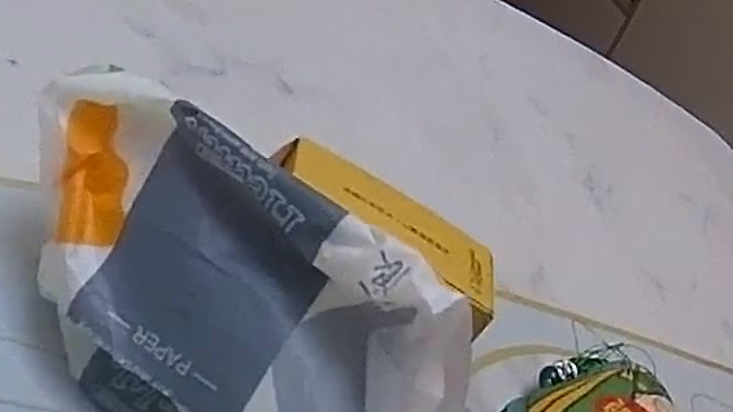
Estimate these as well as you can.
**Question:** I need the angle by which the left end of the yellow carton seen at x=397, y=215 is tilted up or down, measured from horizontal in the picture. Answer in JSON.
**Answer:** {"direction": "up", "degrees": 34}

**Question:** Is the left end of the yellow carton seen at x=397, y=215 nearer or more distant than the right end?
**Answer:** nearer

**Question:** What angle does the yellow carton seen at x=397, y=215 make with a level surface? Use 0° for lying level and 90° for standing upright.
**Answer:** 1°

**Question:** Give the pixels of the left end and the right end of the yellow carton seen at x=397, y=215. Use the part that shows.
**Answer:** x=283, y=143 and x=506, y=293

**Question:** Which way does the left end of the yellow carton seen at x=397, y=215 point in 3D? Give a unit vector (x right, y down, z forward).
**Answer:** x=-0.86, y=-0.50, z=-0.12

